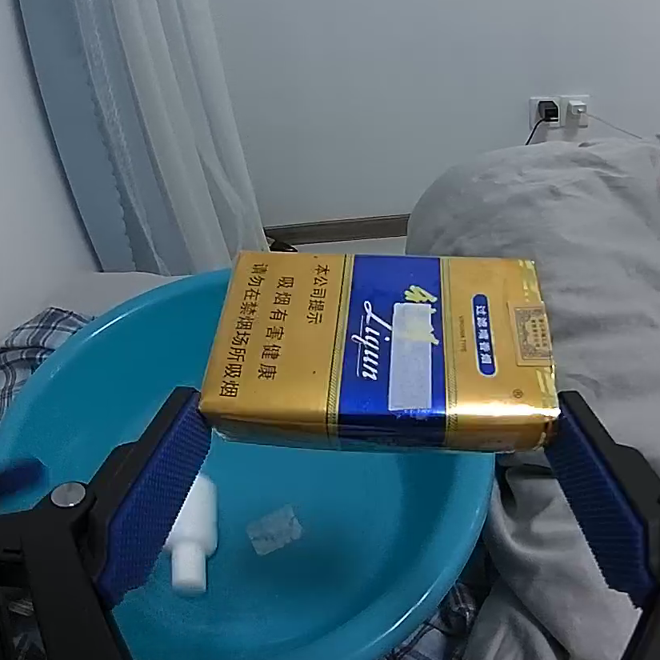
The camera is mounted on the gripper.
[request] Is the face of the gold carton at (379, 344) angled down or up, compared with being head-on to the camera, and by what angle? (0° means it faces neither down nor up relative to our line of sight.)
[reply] 33° up
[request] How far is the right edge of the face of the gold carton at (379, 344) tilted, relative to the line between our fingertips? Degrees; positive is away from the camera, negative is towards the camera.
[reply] -1
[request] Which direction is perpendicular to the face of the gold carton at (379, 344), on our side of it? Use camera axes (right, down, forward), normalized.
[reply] (-0.08, -0.58, -0.81)
